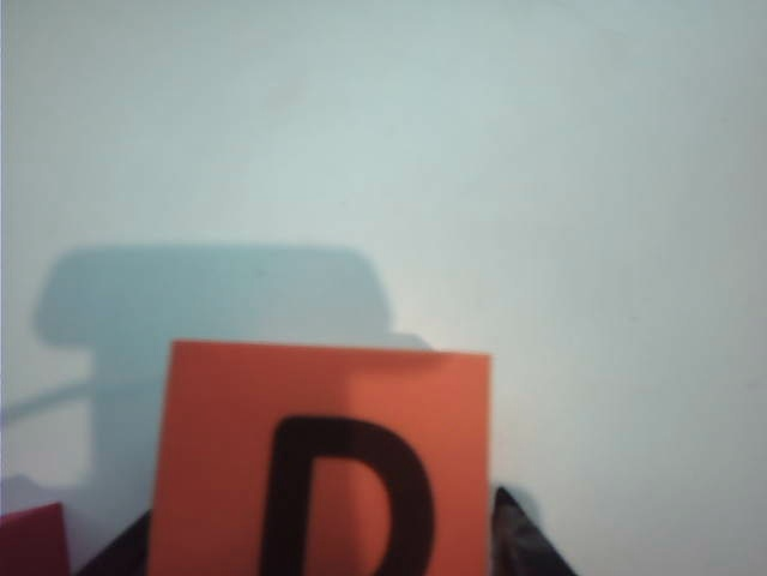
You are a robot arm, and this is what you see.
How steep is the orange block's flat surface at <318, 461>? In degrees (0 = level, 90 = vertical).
2°

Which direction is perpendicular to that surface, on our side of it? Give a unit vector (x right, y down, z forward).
(0.02, -0.19, -0.98)

